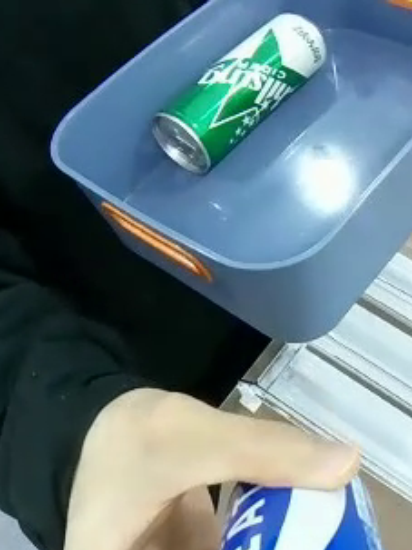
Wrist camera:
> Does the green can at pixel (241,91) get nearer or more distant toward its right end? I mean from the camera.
More distant.
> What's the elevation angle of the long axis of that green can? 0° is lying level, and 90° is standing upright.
0°.
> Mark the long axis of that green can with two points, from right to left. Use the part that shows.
(314,25) and (171,160)
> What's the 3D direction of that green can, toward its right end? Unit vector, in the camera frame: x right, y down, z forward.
[0.62, -0.74, 0.25]
